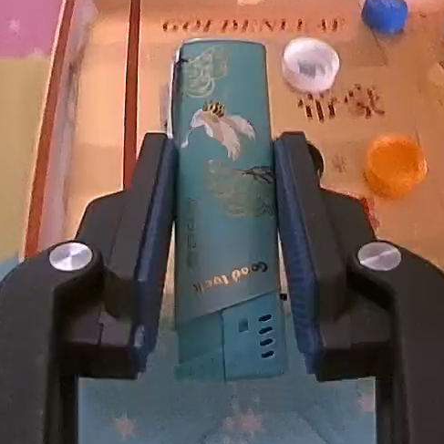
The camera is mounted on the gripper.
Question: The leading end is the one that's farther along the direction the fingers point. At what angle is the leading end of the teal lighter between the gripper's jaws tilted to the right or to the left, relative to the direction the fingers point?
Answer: 0 deg.

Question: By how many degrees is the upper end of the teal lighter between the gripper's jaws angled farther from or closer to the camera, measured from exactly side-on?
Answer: 20 deg farther.

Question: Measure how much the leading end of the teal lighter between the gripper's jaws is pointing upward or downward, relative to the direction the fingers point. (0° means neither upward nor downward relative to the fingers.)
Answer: 36 deg up.

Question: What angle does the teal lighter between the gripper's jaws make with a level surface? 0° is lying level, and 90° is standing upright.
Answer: 14 deg.

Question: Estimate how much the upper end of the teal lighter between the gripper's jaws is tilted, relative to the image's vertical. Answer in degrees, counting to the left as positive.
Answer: 0

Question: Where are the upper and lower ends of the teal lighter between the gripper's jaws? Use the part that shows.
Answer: (226, 39) and (226, 379)

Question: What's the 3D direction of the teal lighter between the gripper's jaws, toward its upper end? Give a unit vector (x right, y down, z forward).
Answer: [0.00, -0.96, 0.28]

